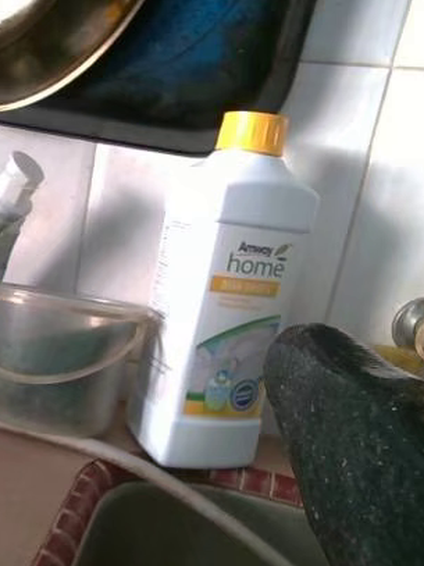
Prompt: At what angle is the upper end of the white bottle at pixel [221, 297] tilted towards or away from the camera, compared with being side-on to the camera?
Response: 8 degrees towards the camera

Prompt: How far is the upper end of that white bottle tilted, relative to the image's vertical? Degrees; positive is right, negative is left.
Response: 14

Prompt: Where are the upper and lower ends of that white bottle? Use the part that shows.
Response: [265, 113] and [178, 469]

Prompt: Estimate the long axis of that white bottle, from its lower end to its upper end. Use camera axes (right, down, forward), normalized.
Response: (0.21, -0.97, -0.11)

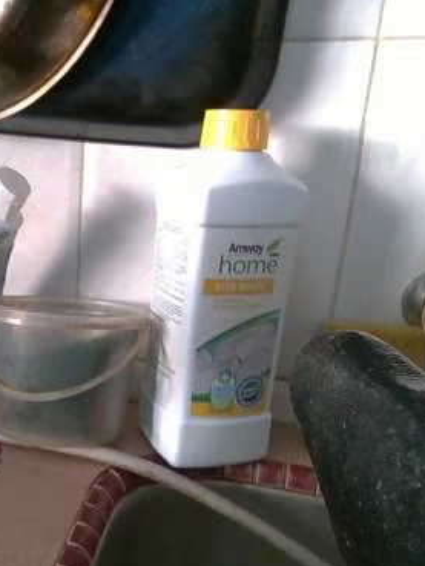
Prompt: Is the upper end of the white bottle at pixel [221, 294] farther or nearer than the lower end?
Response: nearer

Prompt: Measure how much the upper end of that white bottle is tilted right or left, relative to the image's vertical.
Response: 7 degrees right

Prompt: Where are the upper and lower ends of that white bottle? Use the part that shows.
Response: [242, 110] and [201, 470]

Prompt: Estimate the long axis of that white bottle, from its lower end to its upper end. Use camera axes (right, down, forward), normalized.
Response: (0.10, -0.98, -0.18)

